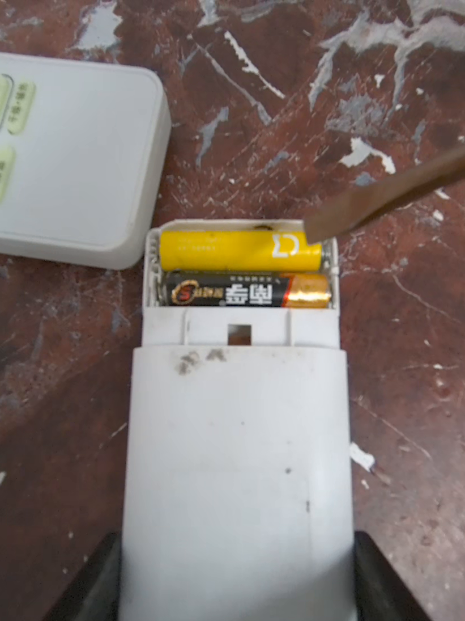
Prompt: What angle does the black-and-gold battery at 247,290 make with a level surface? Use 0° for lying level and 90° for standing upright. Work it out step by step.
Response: Ends: right 331,292; left 162,289
Axis, left to right (right, down, forward): [1.00, 0.01, -0.05]
Up: [-0.04, -0.29, -0.96]
Result: 1°

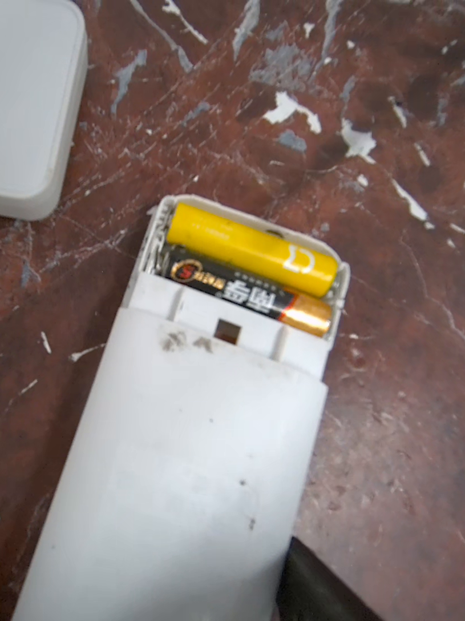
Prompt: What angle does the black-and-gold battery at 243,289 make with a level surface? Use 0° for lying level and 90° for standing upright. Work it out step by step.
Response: Ends: right 331,324; left 164,258
Axis, left to right (right, down, forward): [0.91, 0.37, 0.19]
Up: [0.30, -0.21, -0.93]
Result: 1°

